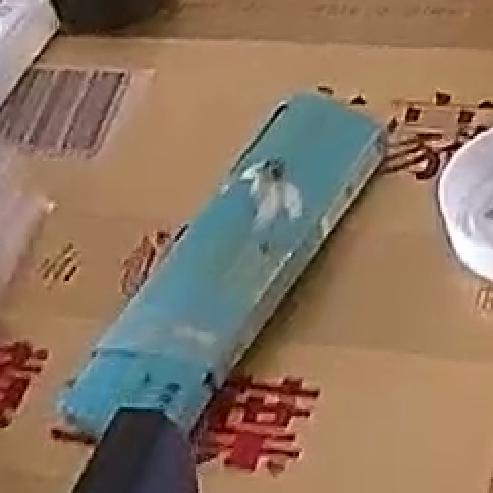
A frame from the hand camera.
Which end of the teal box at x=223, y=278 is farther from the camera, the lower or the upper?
upper
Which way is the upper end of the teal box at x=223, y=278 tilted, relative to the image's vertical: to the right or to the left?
right
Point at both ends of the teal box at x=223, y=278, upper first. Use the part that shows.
x=357, y=108 and x=90, y=449
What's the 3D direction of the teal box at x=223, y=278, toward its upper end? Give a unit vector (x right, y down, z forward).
[0.58, -0.73, 0.37]
